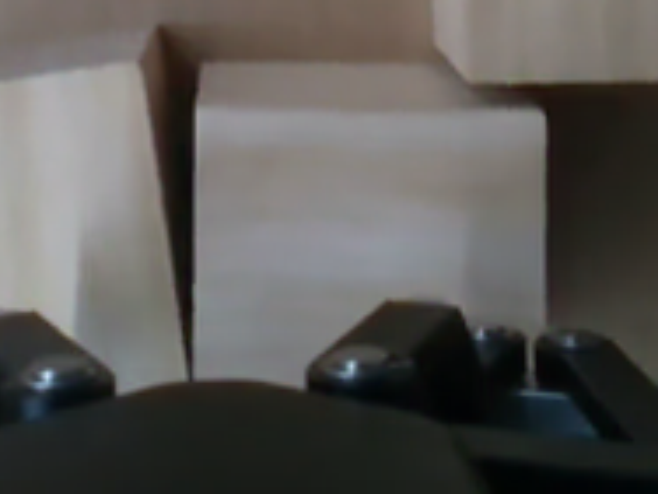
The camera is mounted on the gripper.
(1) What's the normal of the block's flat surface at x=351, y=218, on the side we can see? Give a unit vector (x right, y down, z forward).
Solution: x=0.03, y=0.25, z=-0.97
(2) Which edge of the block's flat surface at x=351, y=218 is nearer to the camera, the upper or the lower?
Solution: Upper
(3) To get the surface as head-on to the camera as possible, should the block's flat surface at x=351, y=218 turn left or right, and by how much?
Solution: Turn it left by 3 degrees
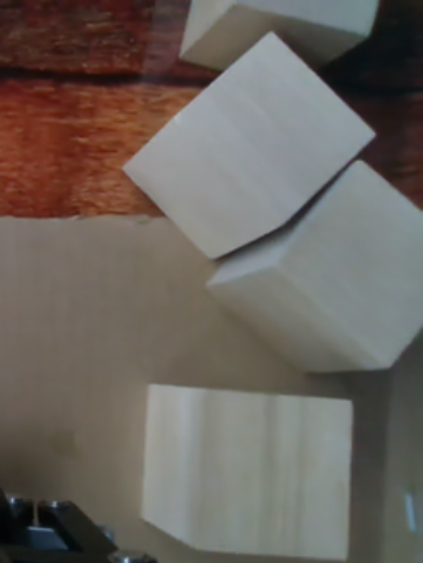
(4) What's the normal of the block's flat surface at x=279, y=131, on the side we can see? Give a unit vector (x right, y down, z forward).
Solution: x=0.40, y=-0.16, z=-0.90
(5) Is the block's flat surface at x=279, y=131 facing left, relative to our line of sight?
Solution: No
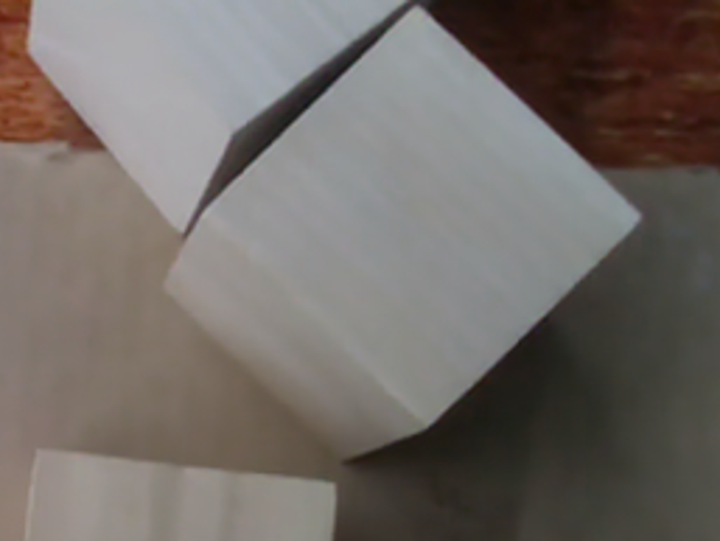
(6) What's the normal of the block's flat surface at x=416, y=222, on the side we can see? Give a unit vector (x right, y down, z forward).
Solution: x=0.22, y=-0.23, z=-0.95
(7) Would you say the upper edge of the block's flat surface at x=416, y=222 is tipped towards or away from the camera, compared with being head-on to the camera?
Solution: Away
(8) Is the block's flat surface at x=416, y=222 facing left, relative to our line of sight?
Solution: No
